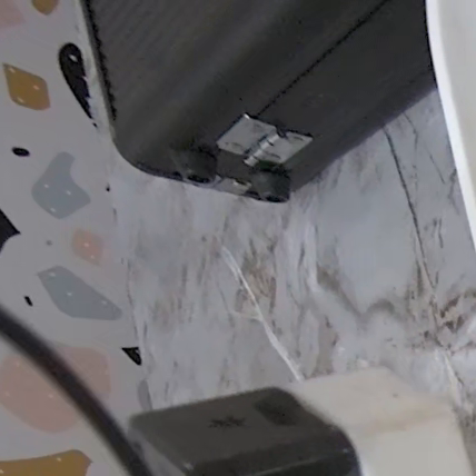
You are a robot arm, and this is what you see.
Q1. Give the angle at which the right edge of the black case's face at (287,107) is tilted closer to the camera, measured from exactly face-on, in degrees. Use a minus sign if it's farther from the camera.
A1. -6

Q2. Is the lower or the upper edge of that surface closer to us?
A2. Upper

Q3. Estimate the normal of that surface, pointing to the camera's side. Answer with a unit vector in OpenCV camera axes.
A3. [0.07, 0.92, -0.38]

